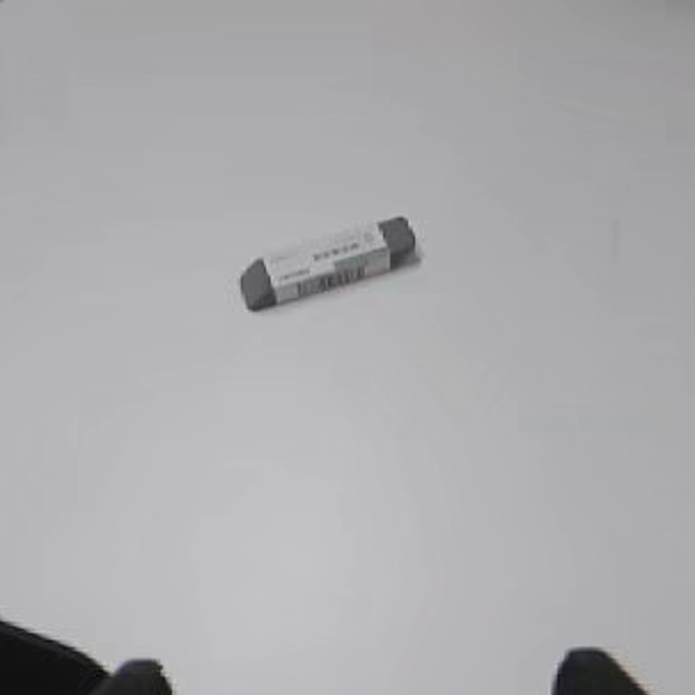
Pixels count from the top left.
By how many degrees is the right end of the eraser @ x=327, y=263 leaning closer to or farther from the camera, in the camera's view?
Farther from the camera by 9 degrees.
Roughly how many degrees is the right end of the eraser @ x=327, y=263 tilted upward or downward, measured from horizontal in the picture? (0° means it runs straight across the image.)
Upward by 17 degrees.
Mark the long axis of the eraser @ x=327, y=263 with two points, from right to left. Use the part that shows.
x=414, y=236 and x=241, y=290
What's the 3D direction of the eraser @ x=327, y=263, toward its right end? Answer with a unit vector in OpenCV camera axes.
x=0.94, y=-0.30, z=0.14
